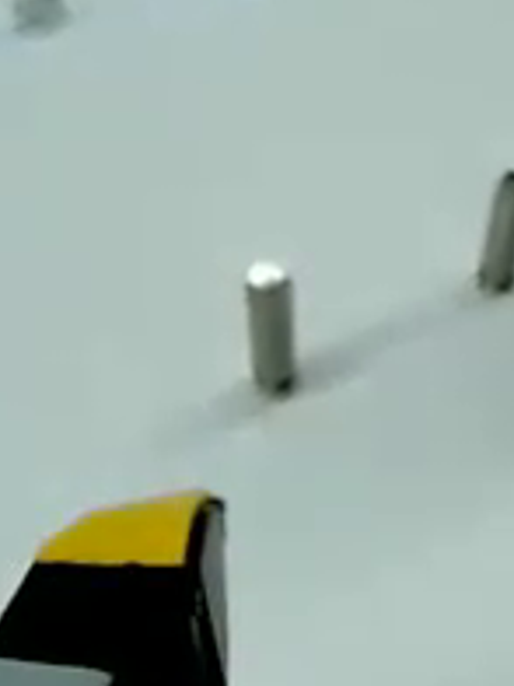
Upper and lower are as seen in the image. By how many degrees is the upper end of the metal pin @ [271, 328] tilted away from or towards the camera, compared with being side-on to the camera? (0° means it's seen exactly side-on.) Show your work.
Ends: upper [266, 263]; lower [277, 394]
Axis, lower to upper (right, down, forward): (-0.06, -0.66, -0.75)
Result: 48° towards
